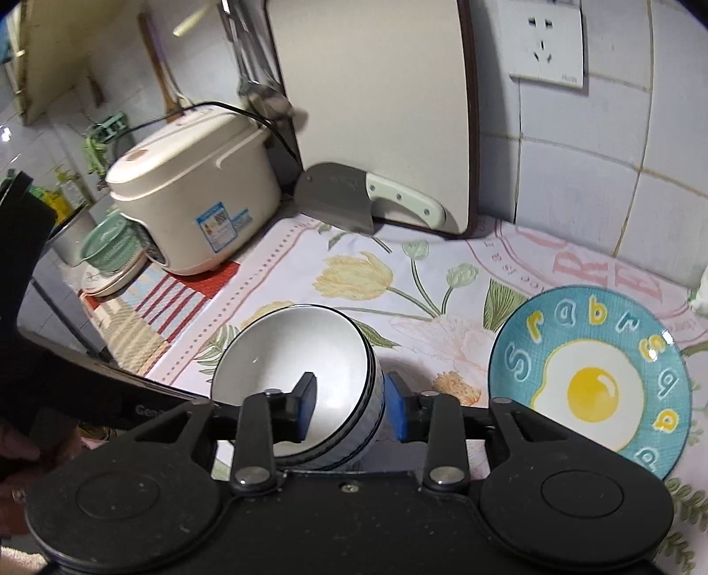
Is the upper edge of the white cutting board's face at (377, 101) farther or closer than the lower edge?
closer
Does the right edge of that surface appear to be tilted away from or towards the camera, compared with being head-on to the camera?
towards
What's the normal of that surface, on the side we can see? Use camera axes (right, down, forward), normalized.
[-0.58, 0.57, -0.58]
